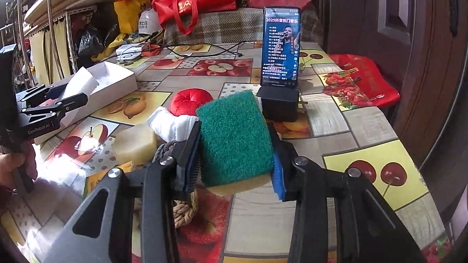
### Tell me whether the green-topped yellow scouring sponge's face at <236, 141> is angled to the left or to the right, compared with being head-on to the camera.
left

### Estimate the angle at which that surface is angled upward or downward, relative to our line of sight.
up by 20 degrees

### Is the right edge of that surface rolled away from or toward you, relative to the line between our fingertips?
toward

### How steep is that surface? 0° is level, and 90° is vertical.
26 degrees

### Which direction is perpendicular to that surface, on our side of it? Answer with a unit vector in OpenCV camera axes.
(-0.19, -0.39, -0.90)

